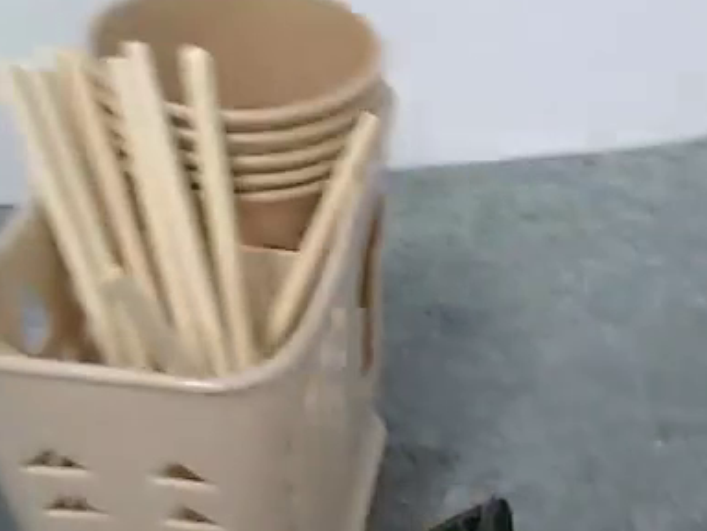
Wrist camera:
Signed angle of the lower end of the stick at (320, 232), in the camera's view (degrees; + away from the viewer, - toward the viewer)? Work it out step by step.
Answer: Ends: lower (268, 348); upper (372, 115)
Axis, upper to lower (right, down, forward): [-0.40, 0.86, 0.31]
Result: 17
